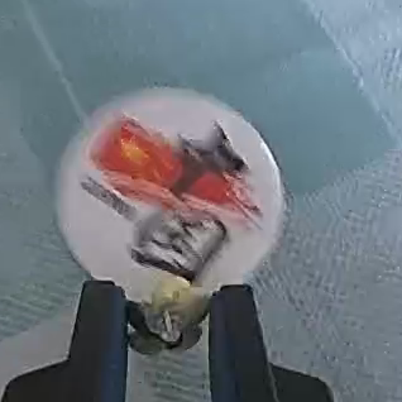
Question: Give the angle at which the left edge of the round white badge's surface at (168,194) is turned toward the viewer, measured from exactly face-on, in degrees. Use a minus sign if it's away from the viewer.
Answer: 3

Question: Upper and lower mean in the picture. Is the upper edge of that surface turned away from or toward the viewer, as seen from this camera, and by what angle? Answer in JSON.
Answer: {"direction": "away", "degrees": 18}

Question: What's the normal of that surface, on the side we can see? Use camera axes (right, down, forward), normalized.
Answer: (0.09, -0.30, -0.95)

